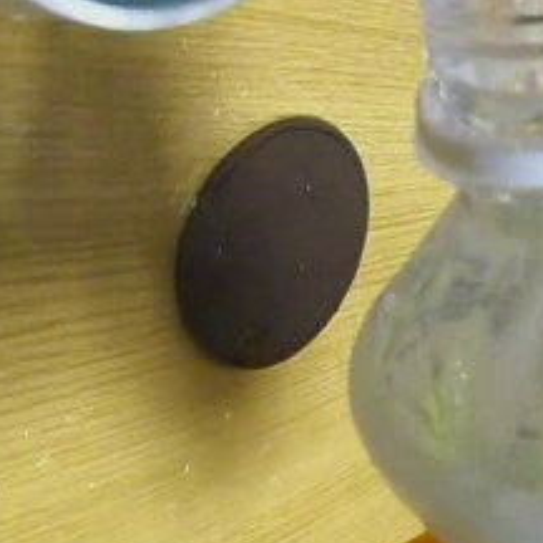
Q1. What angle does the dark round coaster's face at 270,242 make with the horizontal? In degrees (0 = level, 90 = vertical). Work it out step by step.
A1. Normal (right, down, forward): (0.67, 0.34, -0.66)
Up: (0.68, 0.32, -0.66)
Result: 1 degree

